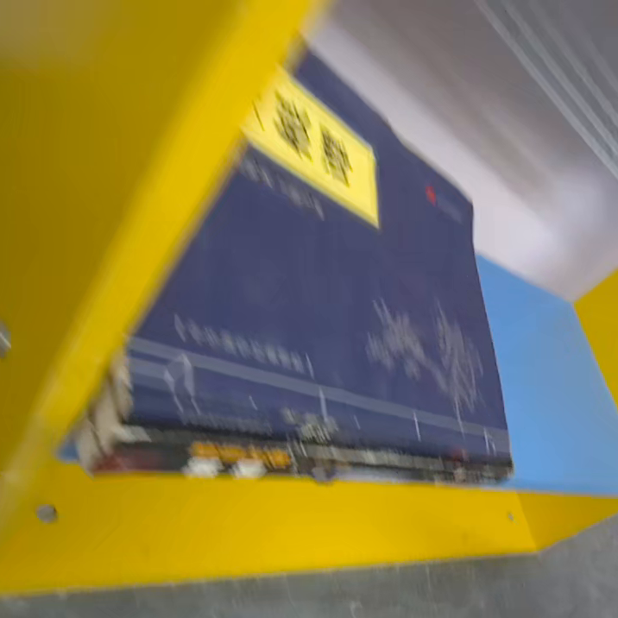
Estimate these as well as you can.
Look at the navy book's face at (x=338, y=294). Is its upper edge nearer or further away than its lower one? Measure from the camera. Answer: Further away
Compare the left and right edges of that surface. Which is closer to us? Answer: The left edge
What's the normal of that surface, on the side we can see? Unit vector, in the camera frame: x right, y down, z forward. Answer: (0.65, -0.36, -0.67)
